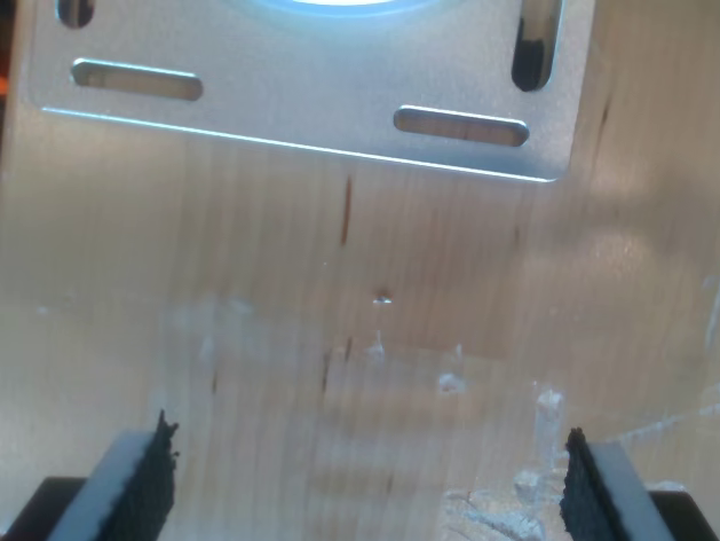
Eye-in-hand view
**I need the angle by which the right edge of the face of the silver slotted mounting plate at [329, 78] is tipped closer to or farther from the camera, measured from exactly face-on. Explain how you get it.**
Normal (right, down, forward): x=-0.09, y=0.13, z=-0.99
Result: Closer by 8 degrees

